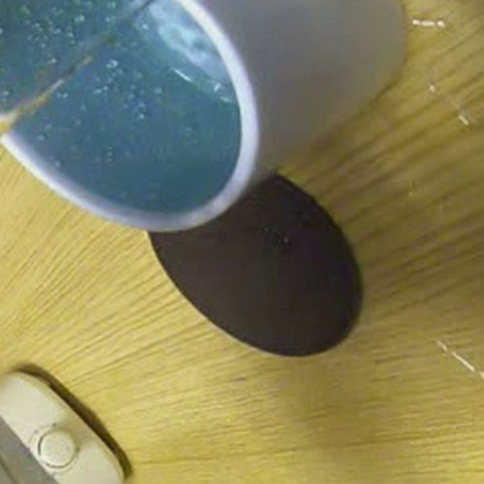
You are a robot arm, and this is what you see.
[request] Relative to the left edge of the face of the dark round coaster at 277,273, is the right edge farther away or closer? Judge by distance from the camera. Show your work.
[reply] Normal (right, down, forward): x=-0.49, y=0.47, z=-0.74
Result: closer
